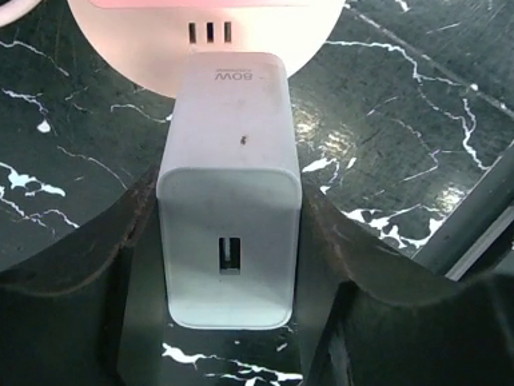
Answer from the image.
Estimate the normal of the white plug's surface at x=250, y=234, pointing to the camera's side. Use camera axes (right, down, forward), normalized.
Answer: [0.01, 0.54, -0.84]
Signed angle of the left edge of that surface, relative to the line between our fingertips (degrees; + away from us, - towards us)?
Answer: 1
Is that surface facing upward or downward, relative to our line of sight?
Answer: Down.
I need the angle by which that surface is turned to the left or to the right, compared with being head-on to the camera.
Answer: 0°.
